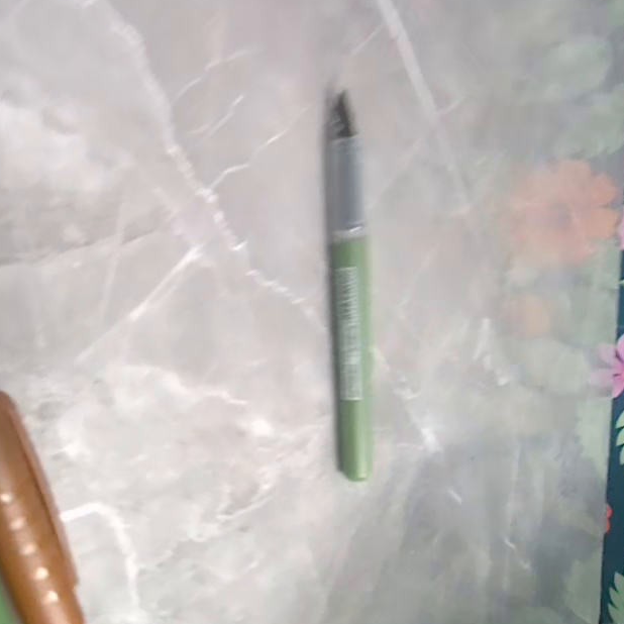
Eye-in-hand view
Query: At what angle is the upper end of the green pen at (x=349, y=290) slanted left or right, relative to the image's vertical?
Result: Left by 2 degrees.
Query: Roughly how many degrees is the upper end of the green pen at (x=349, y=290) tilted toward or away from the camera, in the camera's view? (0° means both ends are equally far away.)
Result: Toward by 8 degrees.
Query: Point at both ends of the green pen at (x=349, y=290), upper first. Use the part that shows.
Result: (x=342, y=92) and (x=356, y=481)
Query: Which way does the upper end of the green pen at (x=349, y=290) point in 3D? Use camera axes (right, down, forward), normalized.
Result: (-0.06, -0.99, -0.15)
